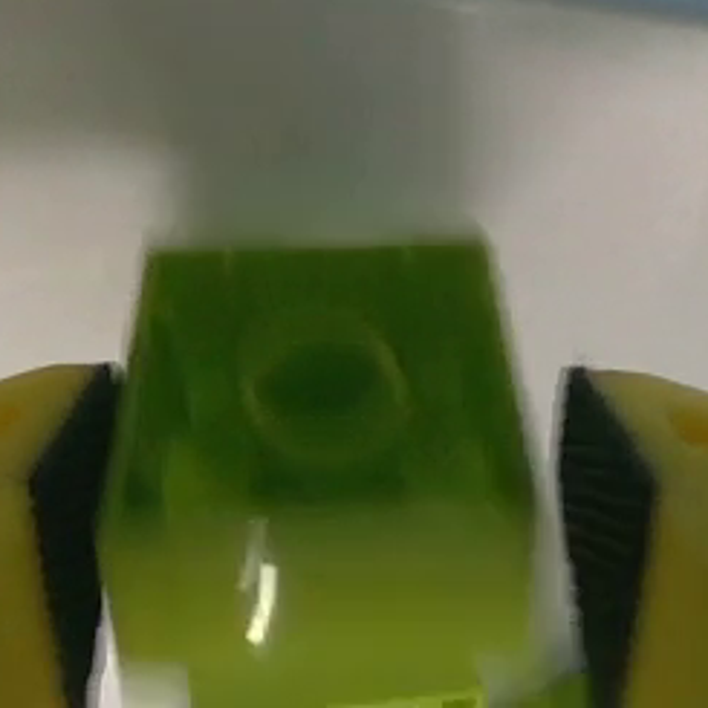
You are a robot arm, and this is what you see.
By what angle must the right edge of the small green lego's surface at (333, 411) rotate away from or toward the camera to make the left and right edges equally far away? turn it toward the camera by 2 degrees
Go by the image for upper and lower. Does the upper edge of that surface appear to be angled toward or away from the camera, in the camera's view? away
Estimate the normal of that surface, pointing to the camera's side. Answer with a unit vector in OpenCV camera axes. [0.04, -0.51, -0.86]
